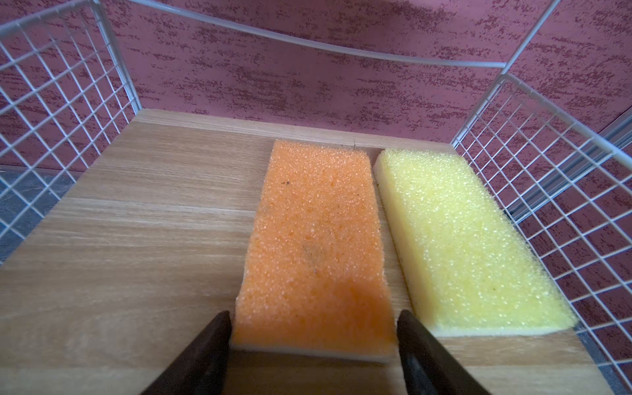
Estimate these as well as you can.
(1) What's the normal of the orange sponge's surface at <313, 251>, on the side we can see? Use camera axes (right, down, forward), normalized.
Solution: x=0.13, y=-0.65, z=-0.75
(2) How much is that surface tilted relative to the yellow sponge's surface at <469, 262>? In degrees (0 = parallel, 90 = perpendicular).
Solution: 4 deg
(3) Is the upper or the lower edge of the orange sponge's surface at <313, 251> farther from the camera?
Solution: The upper edge
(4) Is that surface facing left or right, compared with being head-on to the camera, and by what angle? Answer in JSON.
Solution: {"direction": "right", "degrees": 8}
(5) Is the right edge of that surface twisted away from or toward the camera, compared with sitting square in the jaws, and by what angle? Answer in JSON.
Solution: {"direction": "away", "degrees": 6}
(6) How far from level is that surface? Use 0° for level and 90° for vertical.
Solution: 1 deg
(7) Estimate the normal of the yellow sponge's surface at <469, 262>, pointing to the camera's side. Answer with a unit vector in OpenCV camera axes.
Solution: x=0.07, y=-0.61, z=-0.79
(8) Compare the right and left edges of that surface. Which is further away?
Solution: The right edge
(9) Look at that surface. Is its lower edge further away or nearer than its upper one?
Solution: Nearer
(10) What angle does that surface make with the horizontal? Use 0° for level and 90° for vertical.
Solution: 4 deg
